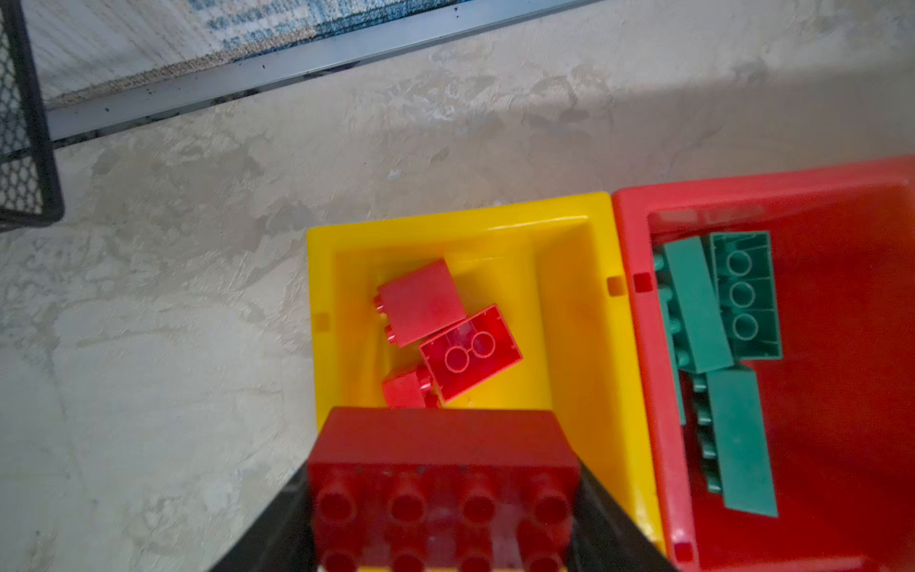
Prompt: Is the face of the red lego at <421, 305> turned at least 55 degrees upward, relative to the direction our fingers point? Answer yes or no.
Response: No.

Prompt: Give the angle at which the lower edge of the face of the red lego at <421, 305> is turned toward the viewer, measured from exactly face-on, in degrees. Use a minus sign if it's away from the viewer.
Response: 0

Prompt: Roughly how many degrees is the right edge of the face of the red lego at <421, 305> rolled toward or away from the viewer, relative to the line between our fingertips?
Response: Toward by 1 degree.

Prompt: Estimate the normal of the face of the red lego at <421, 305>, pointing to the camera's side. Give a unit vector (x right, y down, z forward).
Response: (0.06, -0.06, -1.00)

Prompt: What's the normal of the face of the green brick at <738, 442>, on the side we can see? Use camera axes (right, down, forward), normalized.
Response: (-0.30, -0.03, -0.95)

